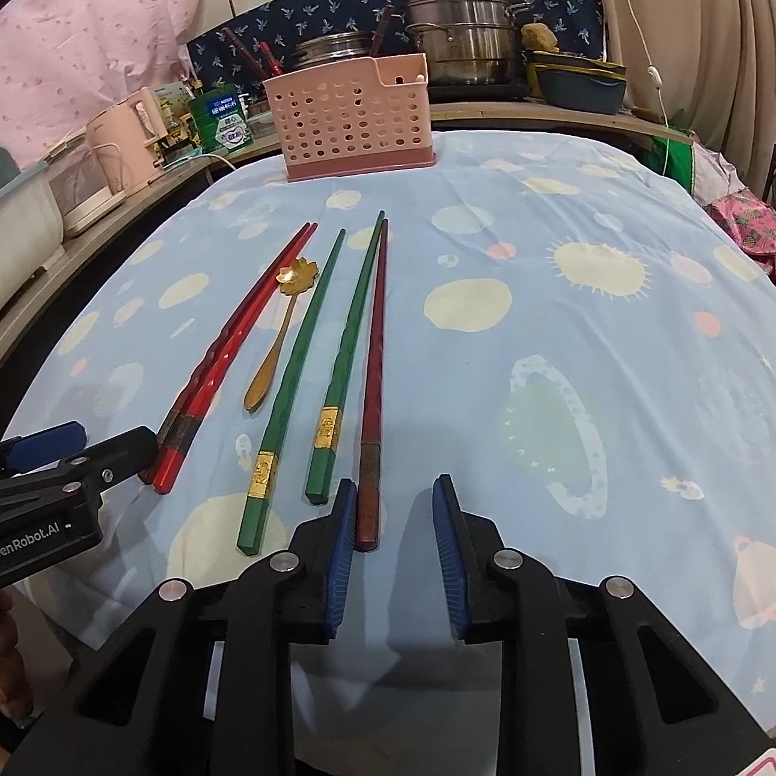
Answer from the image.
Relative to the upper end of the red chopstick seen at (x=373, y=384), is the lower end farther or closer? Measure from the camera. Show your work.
Ends: lower (x=366, y=551); upper (x=385, y=218)
Axis, upper to lower (right, down, forward): x=-0.02, y=0.75, z=-0.66
Result: closer
